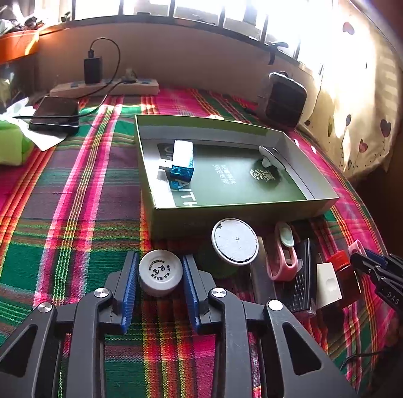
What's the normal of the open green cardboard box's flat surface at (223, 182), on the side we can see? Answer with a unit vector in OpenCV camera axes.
(0.28, -0.66, -0.70)
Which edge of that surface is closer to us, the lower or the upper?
the lower edge
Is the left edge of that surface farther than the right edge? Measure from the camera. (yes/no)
no
